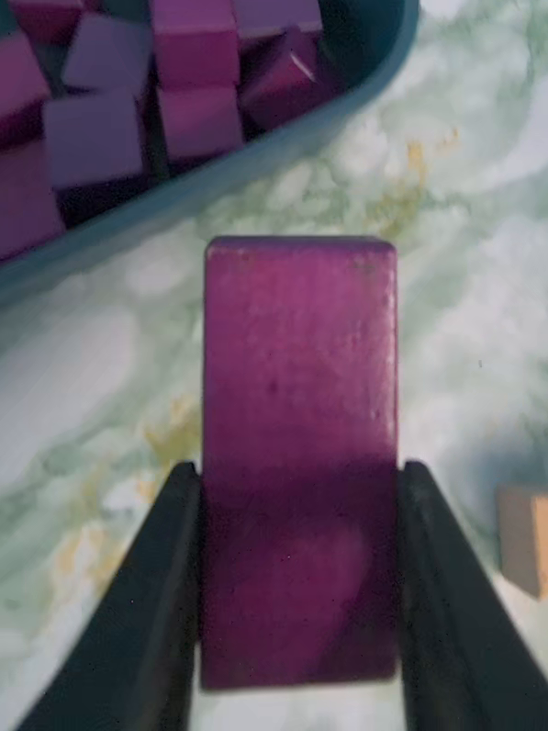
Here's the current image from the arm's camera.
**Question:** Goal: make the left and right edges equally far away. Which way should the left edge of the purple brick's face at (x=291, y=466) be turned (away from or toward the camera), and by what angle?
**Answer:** turn it 4 degrees away from the camera

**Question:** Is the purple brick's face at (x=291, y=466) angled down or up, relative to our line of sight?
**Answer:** down

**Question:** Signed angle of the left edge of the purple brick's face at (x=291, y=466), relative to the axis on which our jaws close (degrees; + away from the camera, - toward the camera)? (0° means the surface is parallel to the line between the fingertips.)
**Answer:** -4

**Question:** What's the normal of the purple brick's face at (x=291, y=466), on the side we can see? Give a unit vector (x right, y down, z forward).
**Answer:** x=0.05, y=0.16, z=-0.99

